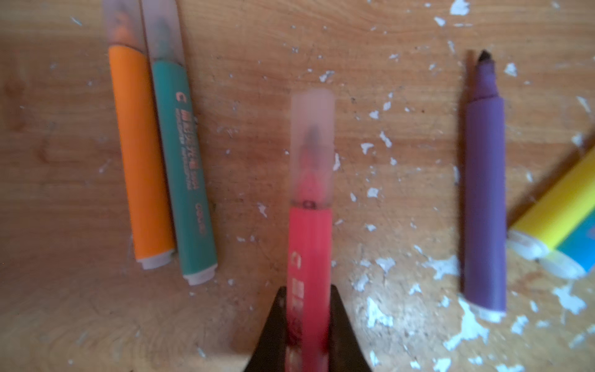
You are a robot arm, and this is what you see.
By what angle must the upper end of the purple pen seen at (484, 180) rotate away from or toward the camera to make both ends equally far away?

Turn it 5 degrees toward the camera

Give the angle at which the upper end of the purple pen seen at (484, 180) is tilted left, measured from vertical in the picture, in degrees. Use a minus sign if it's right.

0

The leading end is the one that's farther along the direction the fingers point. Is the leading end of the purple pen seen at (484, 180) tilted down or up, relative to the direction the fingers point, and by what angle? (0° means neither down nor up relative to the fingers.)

60 degrees up

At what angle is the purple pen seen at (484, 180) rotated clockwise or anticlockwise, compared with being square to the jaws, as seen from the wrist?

4 degrees clockwise

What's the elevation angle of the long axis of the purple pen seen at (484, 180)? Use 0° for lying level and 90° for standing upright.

0 degrees

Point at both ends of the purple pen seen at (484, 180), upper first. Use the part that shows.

(484, 50) and (484, 310)

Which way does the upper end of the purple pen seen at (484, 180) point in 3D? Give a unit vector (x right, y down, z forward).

[0.05, -1.00, 0.02]

